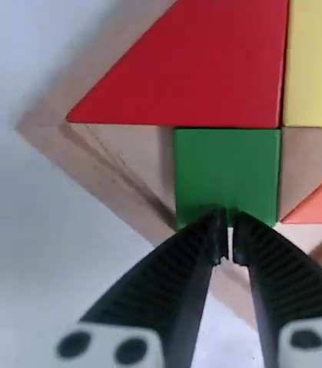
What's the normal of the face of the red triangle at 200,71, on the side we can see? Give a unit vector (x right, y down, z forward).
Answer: [-0.19, 0.22, -0.96]
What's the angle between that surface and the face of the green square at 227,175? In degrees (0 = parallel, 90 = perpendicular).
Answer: 3°
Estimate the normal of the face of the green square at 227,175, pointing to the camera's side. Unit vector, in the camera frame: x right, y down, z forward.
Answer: [-0.18, 0.28, -0.94]
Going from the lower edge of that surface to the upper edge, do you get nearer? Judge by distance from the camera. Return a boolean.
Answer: true
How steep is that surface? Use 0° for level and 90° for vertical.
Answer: 5°
